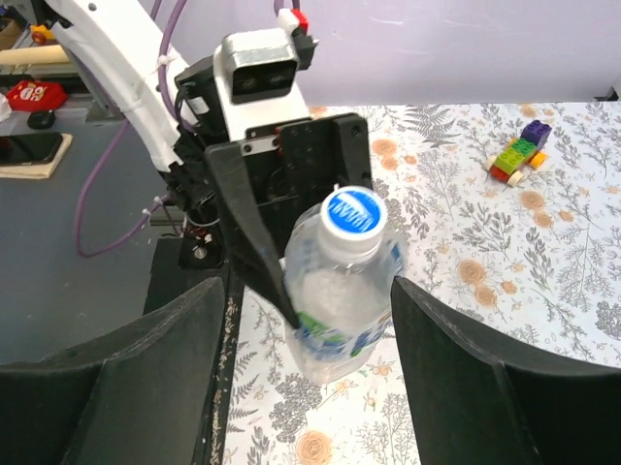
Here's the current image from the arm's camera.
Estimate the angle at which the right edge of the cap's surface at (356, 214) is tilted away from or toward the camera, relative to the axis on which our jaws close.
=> Toward by 2 degrees
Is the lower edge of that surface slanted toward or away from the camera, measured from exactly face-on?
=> Toward
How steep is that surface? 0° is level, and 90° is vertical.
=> 3 degrees
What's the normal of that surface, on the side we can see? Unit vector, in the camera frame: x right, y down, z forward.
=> x=-0.04, y=-0.50, z=-0.86
